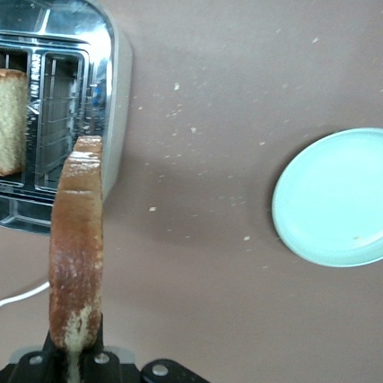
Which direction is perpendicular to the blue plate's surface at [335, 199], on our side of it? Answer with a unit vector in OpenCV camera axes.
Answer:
(0.10, 0.28, -0.96)
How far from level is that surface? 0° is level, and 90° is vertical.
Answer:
2°.
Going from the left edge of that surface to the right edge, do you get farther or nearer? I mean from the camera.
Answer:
Farther.
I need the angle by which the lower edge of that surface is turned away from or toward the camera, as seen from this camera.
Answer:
Away from the camera by 19°.
